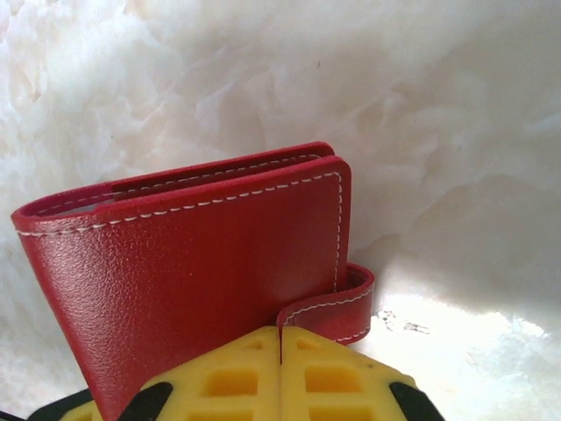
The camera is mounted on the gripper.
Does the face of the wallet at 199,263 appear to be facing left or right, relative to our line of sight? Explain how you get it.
Normal (right, down, forward): (0.35, 0.37, -0.86)
Result: right
